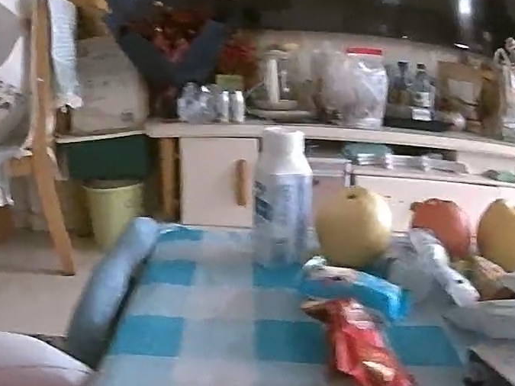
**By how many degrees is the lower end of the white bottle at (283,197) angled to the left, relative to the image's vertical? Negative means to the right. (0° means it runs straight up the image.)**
1

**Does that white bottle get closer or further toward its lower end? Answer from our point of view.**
Further

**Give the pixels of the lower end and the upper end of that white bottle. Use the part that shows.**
(280,266) and (282,127)

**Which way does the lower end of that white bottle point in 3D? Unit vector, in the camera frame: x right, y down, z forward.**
[-0.01, 0.97, 0.23]

